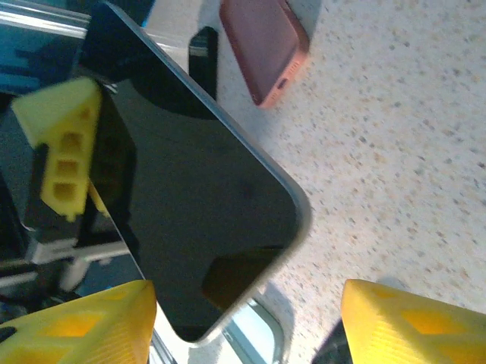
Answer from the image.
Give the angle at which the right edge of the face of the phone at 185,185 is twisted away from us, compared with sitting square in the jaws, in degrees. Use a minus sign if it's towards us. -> -38
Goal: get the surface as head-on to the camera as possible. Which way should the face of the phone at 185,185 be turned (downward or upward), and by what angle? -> 0 degrees
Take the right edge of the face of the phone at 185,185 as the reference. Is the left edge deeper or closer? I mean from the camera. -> deeper
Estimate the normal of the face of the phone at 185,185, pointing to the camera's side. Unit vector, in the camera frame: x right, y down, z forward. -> [-0.62, -0.01, -0.78]
